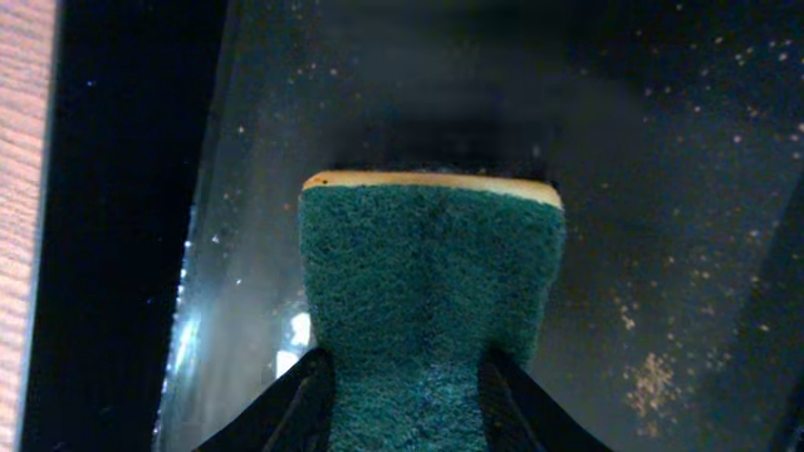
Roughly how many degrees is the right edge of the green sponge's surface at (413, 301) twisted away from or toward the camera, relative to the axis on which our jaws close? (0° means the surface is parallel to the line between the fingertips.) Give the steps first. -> Normal (right, down, forward): [-0.03, 0.23, -0.97]
Line between the fingertips: [1.00, 0.01, -0.01]
Result: Toward by 1°.
